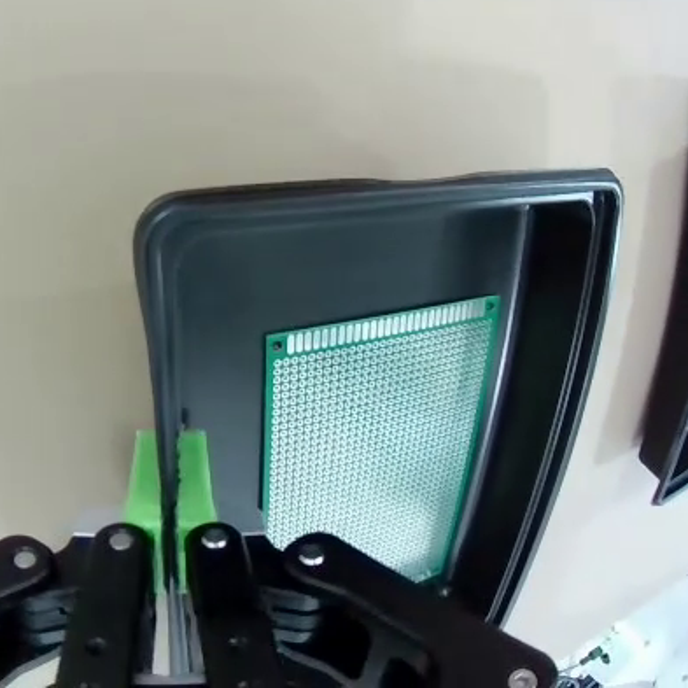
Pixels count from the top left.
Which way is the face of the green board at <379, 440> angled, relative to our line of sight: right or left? right
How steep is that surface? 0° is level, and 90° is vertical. 2 degrees
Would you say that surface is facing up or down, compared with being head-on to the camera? down
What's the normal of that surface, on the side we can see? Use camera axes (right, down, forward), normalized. (0.41, 0.43, -0.80)
